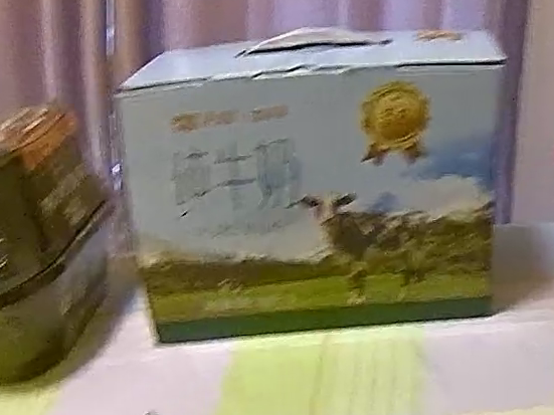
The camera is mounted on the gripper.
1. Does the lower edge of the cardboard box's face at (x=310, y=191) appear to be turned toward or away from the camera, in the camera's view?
Away
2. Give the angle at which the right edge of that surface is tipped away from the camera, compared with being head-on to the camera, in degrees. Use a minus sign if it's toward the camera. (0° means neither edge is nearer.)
-6
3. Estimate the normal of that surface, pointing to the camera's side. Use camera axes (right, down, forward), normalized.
[-0.13, 0.38, -0.92]
